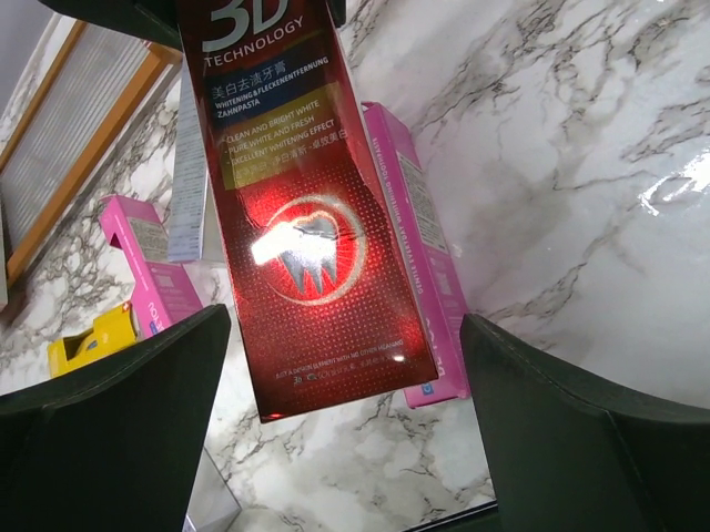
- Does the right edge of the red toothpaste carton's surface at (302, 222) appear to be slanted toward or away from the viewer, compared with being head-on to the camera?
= toward the viewer
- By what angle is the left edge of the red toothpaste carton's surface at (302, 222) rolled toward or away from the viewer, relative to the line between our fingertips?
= 11° away from the viewer
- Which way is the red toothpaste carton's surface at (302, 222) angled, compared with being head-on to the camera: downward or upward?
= upward
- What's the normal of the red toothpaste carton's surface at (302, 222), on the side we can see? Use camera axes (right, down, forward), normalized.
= (-0.21, -0.16, -0.96)
